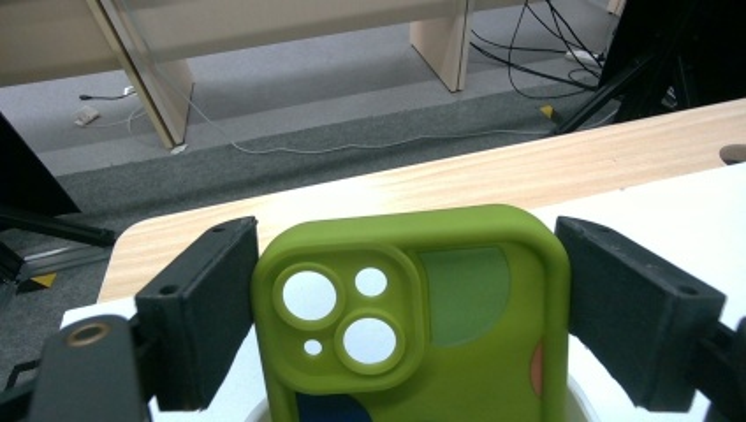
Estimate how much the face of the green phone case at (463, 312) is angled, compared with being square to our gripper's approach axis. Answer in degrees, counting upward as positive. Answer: 8
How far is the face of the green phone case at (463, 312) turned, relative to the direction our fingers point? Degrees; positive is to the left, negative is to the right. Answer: -2
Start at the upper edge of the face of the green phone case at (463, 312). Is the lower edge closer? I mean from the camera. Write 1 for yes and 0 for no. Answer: 0
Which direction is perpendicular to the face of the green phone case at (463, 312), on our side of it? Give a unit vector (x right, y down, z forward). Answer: x=0.04, y=0.16, z=-0.99
